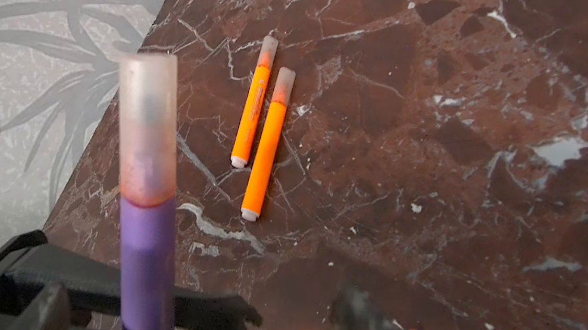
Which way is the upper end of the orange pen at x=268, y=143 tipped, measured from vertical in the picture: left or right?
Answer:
Right.
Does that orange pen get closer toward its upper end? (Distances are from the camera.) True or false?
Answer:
False.
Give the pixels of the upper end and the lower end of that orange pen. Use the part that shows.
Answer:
x=287, y=68 and x=248, y=221
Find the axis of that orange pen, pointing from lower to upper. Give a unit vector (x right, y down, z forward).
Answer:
(0.23, -0.91, 0.33)
